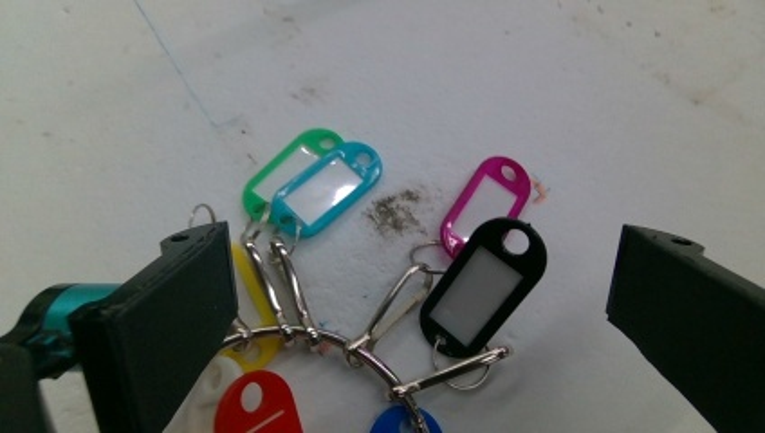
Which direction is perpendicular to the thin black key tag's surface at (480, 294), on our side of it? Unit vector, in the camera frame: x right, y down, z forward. x=-0.46, y=0.15, z=-0.88
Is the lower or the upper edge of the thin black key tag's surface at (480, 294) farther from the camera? Lower
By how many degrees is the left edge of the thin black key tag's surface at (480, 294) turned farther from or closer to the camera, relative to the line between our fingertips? 27 degrees farther
